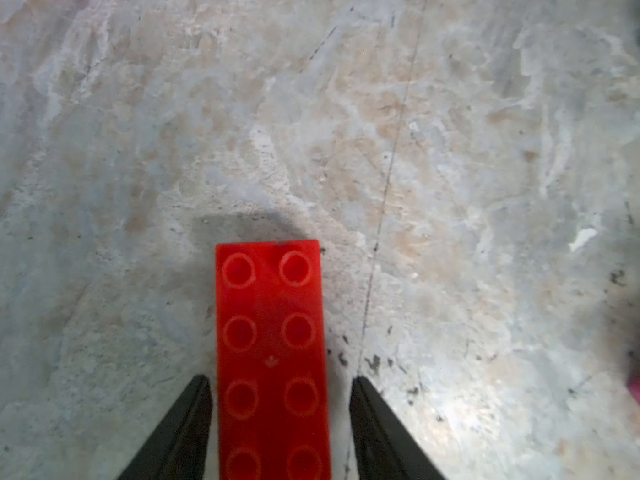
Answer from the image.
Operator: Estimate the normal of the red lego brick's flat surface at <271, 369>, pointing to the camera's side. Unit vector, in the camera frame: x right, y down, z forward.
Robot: x=0.14, y=-0.07, z=-0.99
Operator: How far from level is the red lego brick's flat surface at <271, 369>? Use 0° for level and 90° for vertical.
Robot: 3 degrees
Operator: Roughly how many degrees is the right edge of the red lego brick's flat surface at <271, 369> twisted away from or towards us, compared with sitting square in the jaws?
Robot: away from us by 1 degree
